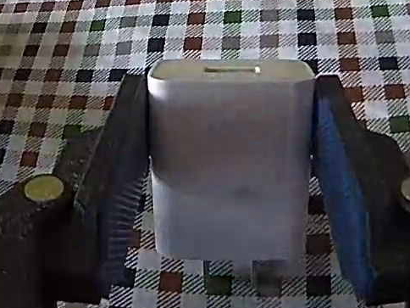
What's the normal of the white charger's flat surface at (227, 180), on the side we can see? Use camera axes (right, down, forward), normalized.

[-0.09, 0.50, -0.86]

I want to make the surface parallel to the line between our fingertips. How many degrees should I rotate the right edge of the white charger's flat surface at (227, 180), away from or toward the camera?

Turn it away from the camera by 3°

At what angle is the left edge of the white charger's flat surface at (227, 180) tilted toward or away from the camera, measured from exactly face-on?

Away from the camera by 3°

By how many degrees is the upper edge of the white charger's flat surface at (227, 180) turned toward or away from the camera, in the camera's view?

Toward the camera by 33°

